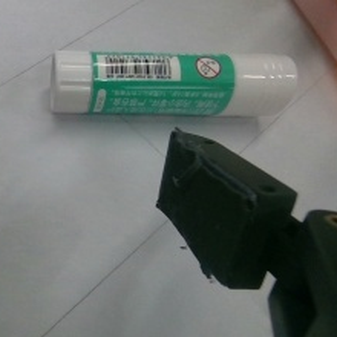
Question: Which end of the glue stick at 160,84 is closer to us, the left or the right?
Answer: The left end

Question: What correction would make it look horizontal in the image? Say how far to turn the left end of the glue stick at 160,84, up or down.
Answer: Turn it down by 1 degree

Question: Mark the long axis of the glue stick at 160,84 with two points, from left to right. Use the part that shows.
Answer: 52,82 and 295,87

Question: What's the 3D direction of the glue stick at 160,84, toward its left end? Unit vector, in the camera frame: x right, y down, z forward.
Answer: (-0.91, -0.02, -0.41)

